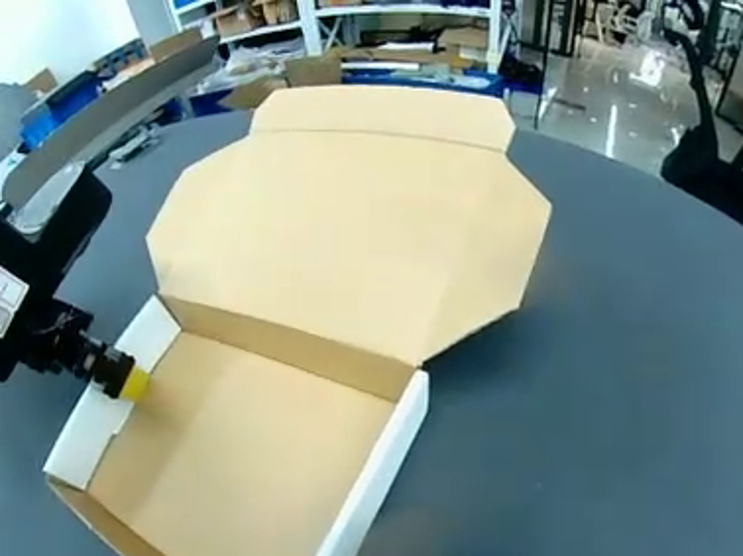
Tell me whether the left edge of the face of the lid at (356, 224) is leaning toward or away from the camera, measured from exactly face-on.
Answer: away
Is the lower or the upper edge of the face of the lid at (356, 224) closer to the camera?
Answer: lower
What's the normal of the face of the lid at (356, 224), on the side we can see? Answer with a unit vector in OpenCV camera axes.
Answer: [-0.30, -0.40, -0.87]
